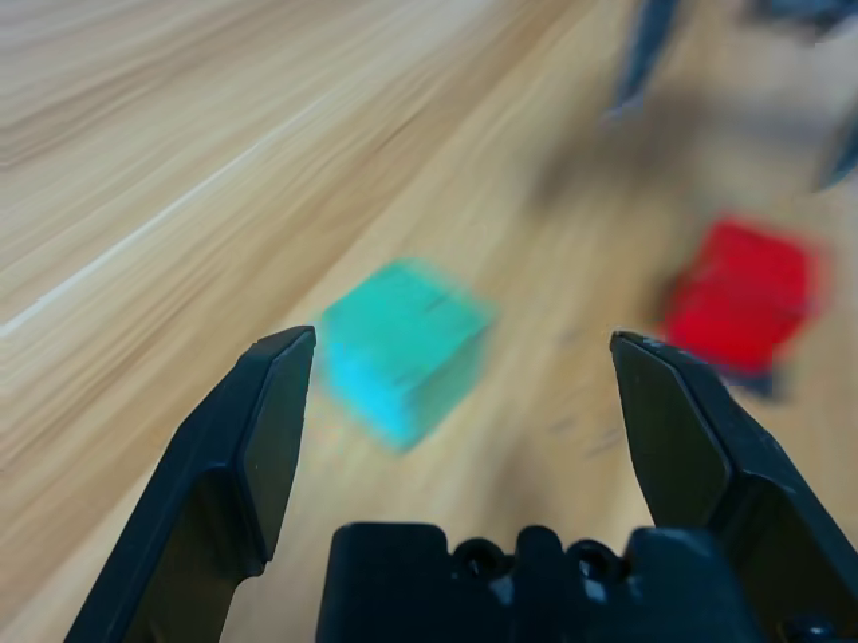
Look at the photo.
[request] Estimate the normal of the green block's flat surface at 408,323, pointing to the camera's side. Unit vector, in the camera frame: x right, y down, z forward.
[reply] x=0.07, y=-0.65, z=-0.76
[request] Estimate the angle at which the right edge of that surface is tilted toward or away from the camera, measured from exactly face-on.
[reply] 3 deg away
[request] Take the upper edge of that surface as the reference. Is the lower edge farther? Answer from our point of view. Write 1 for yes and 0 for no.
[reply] 0
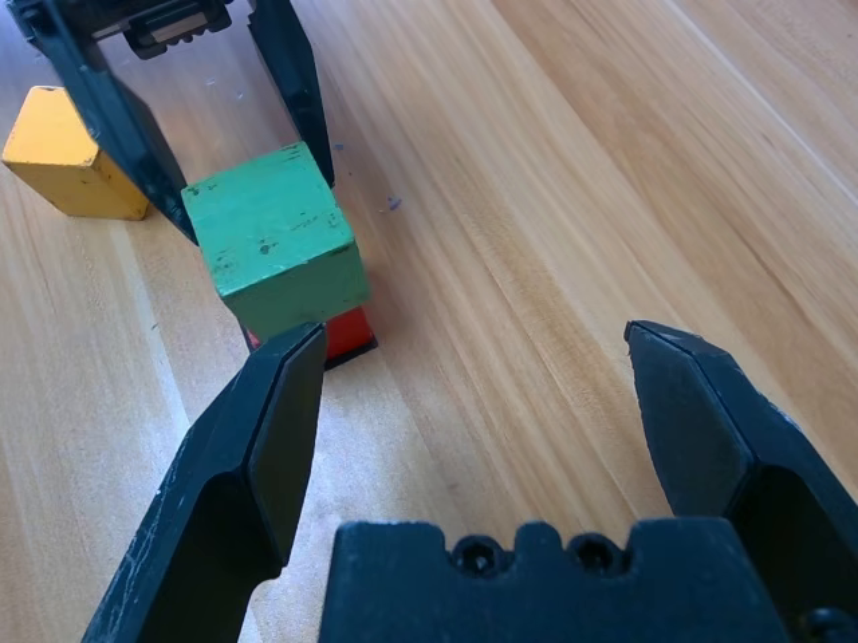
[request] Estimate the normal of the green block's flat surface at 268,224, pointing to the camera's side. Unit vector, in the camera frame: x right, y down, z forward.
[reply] x=0.00, y=-0.41, z=-0.91
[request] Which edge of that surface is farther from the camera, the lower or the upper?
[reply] upper
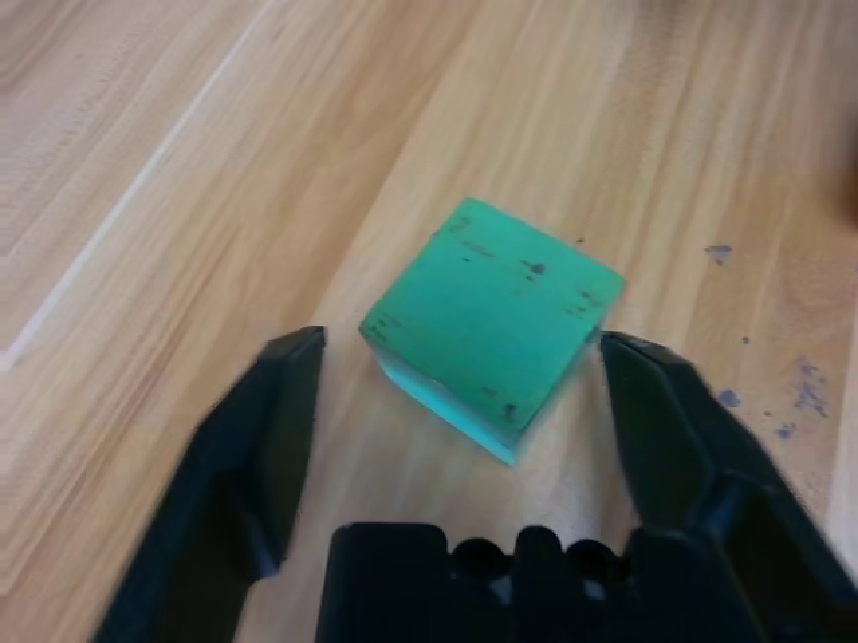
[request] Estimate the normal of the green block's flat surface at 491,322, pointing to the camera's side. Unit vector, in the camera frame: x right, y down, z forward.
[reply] x=-0.13, y=-0.43, z=-0.90
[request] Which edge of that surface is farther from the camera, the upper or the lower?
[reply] upper
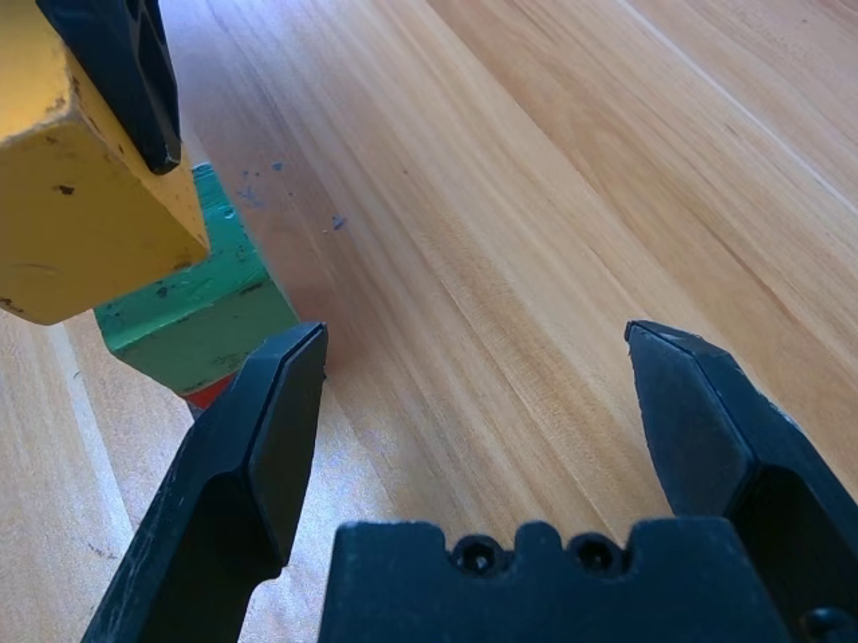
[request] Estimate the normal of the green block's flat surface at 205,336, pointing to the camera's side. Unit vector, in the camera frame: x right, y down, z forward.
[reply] x=0.48, y=0.80, z=-0.37
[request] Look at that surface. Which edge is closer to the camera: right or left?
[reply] left
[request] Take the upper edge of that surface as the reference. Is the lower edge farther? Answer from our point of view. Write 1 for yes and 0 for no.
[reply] 1
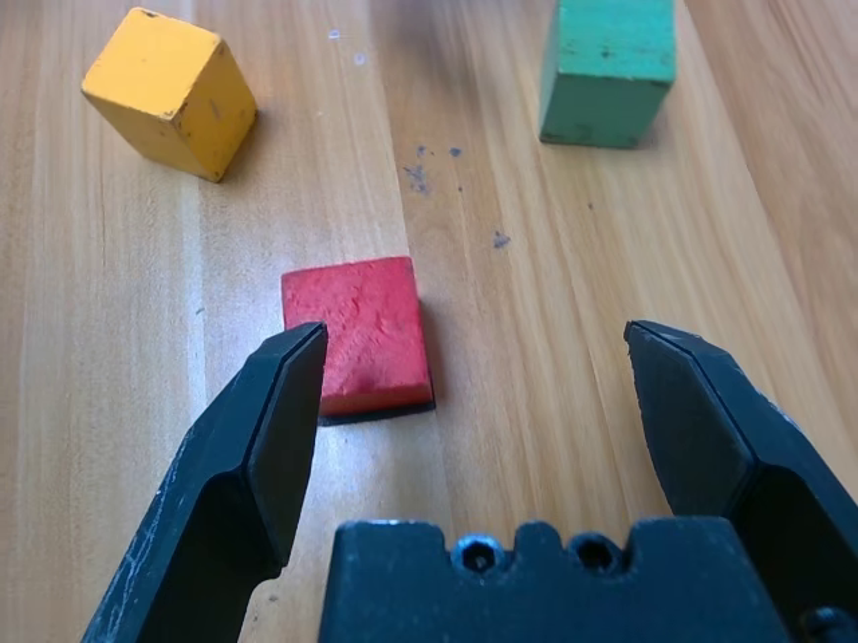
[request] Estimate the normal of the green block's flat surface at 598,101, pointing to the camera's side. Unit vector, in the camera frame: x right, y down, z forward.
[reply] x=-0.10, y=0.95, z=-0.29
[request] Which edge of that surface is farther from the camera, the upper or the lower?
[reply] lower
